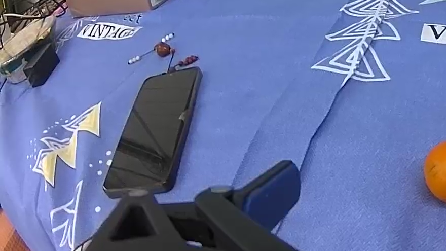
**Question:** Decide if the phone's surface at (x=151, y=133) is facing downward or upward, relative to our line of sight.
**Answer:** up

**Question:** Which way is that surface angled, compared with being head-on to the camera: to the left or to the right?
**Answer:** left

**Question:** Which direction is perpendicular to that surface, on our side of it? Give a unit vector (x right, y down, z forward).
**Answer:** x=-0.35, y=-0.71, z=-0.61

